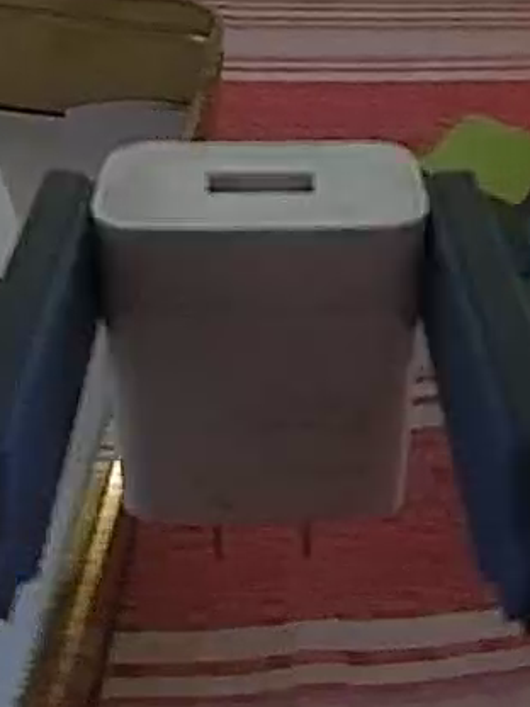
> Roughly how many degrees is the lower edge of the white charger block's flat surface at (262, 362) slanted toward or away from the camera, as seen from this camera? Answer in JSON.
{"direction": "away", "degrees": 37}
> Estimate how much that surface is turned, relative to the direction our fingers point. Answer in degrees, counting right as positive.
0
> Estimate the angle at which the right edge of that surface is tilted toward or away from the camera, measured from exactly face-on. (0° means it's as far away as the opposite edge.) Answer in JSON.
{"direction": "none", "degrees": 0}
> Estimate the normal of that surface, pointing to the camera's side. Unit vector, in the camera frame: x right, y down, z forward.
x=0.01, y=0.59, z=-0.81
